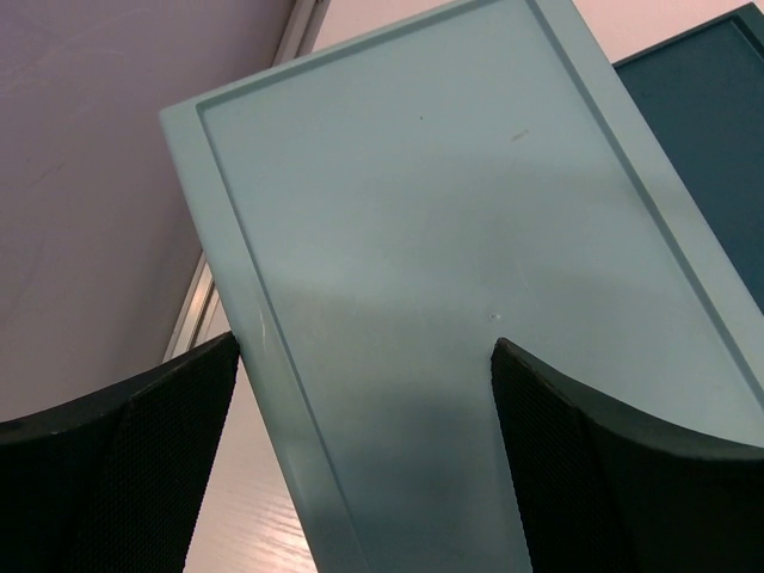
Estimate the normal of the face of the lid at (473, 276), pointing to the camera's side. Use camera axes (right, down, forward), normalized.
x=0.01, y=-0.25, z=-0.97

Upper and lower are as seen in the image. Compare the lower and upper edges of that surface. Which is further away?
Upper.

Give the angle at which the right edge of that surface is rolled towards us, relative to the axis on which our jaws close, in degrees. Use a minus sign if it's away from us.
-1

